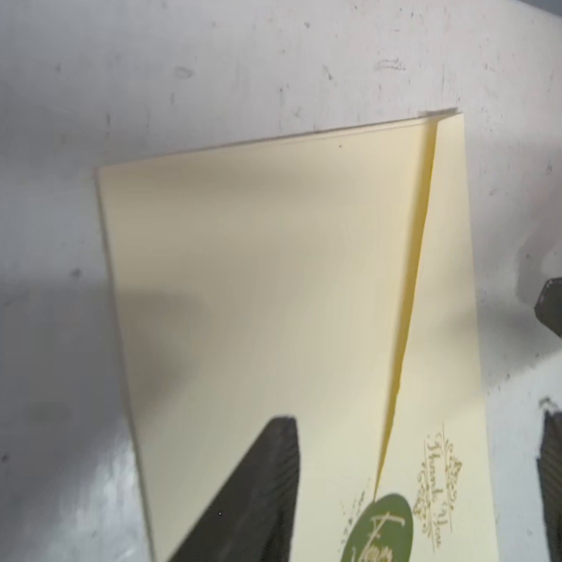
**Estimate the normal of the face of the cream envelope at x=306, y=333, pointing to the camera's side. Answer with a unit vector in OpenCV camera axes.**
(0.56, 0.18, -0.81)

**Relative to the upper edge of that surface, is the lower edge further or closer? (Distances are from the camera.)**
Further.

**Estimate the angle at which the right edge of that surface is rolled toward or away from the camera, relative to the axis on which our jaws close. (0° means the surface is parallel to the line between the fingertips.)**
46 deg away from the camera.

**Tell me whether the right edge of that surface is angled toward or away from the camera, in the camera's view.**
Away from the camera.

